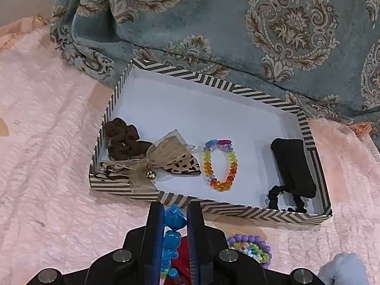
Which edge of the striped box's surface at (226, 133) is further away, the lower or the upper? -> The upper edge
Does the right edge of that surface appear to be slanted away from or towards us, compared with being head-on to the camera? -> Away from us
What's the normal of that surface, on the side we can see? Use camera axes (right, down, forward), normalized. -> x=0.28, y=-0.59, z=-0.76
